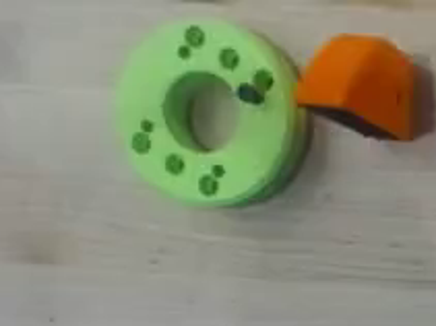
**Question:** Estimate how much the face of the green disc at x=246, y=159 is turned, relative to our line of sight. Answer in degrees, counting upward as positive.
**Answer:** 6

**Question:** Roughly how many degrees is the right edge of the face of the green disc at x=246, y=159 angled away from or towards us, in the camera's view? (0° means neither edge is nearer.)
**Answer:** Towards us by 28 degrees.

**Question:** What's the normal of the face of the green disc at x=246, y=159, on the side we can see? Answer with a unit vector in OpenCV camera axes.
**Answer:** [-0.49, -0.09, -0.87]

